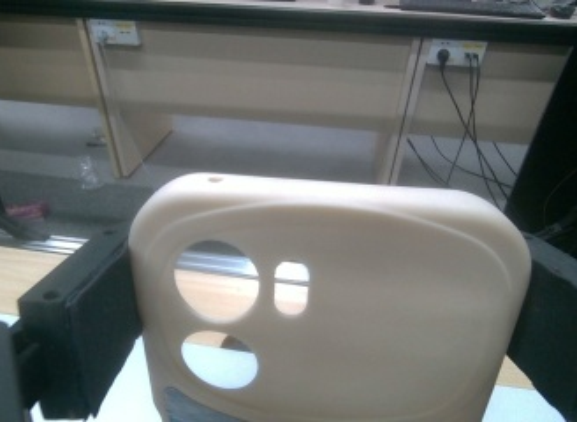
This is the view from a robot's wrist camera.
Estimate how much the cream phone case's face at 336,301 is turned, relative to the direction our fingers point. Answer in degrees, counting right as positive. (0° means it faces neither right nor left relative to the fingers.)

-8

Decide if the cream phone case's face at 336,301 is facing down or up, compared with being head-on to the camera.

down

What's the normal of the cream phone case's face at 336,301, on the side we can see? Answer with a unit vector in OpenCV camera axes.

[-0.10, 0.29, -0.95]

